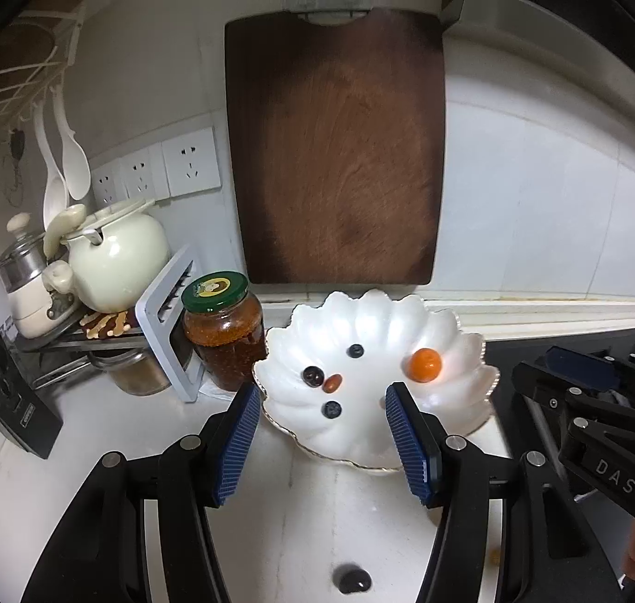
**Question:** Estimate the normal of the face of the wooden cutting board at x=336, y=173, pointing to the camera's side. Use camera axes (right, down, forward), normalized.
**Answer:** [-0.08, 0.54, -0.84]

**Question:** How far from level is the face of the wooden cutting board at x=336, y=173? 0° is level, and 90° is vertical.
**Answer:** 89°

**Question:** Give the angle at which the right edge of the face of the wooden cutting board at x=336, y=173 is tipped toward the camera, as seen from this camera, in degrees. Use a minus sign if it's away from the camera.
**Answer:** 1

